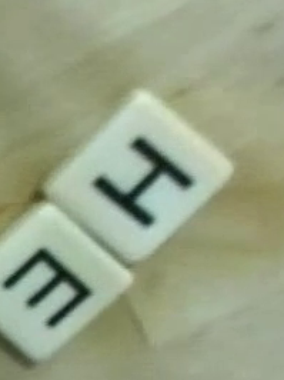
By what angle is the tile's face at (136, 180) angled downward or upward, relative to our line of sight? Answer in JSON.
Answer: {"direction": "down", "degrees": 14}
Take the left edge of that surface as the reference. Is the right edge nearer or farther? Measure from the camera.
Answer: Farther.
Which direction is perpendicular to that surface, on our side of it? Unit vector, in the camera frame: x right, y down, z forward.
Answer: (0.36, 0.23, -0.91)
